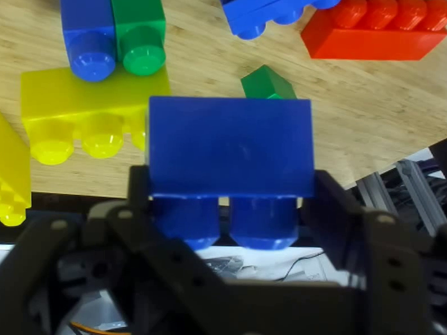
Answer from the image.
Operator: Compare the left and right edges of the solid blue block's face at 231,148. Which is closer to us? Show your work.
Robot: Normal (right, down, forward): (0.22, -0.18, -0.96)
Result: Left
